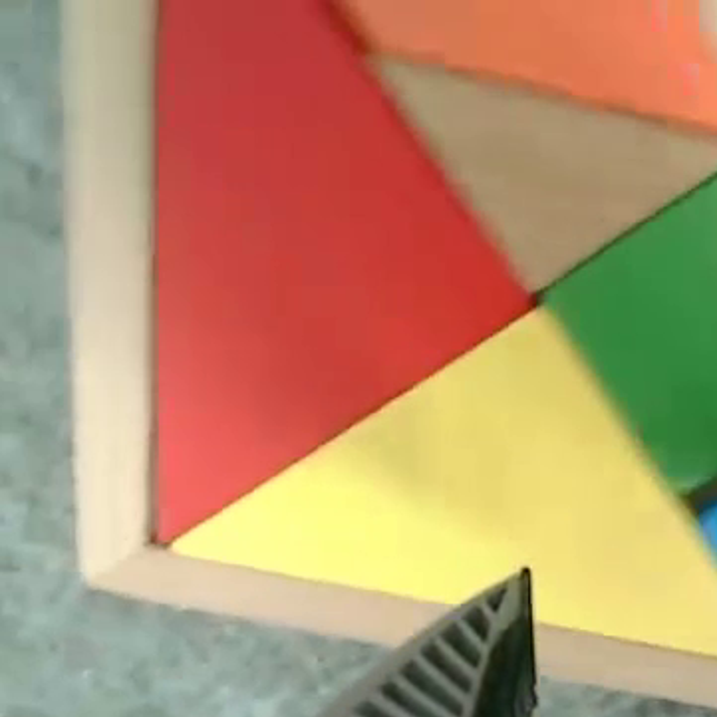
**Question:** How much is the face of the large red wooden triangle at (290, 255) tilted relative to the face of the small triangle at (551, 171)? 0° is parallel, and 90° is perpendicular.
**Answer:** 5 deg

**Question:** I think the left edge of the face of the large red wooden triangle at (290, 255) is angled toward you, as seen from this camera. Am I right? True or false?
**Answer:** false

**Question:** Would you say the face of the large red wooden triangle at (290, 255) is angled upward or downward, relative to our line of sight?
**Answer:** downward

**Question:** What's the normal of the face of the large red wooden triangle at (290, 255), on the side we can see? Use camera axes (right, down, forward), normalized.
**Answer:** [-0.22, 0.42, -0.88]

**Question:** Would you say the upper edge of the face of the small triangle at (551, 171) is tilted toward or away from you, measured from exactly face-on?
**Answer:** toward me

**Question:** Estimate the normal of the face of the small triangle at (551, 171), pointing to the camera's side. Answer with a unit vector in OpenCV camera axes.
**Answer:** [-0.21, 0.35, -0.91]

